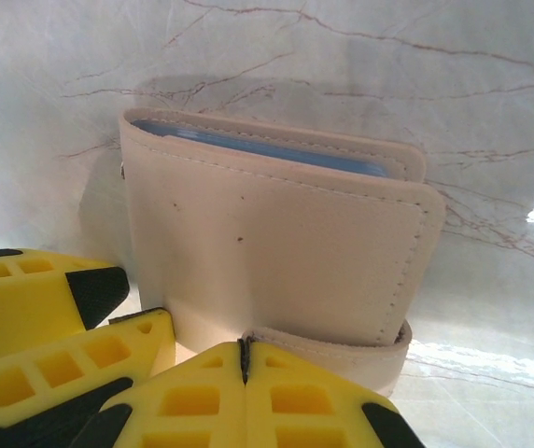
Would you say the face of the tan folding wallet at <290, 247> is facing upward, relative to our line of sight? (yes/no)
no
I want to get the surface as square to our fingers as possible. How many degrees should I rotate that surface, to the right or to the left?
turn it 25 deg right
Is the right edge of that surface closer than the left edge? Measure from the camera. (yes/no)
yes
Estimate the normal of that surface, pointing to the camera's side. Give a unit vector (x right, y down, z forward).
[-0.36, 0.40, -0.84]
